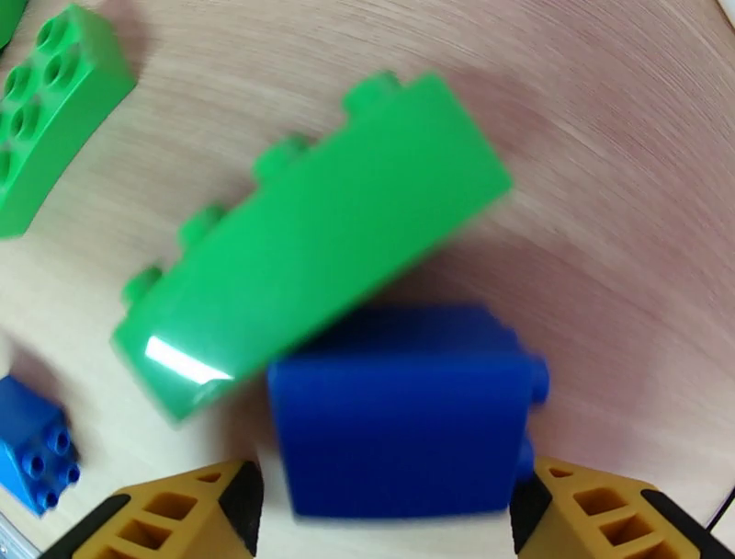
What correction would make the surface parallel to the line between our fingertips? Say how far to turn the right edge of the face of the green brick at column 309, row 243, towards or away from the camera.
0 degrees
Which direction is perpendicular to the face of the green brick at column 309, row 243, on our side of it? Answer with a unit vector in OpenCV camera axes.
[-0.02, 0.20, -0.98]
